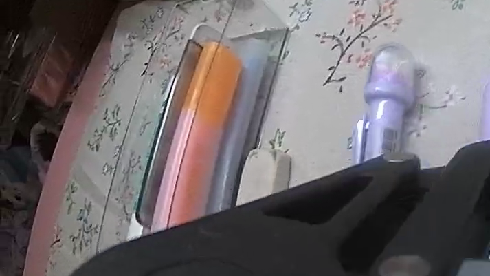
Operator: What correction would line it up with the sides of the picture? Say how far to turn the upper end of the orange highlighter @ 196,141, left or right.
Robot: turn it 16 degrees left
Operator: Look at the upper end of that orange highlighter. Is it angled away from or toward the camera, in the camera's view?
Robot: away
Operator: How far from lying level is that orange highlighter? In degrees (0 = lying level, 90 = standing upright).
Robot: 0 degrees
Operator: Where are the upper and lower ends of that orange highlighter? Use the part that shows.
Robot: 228,47 and 172,238
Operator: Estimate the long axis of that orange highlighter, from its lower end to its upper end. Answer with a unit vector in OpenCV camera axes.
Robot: [0.30, -0.92, 0.26]
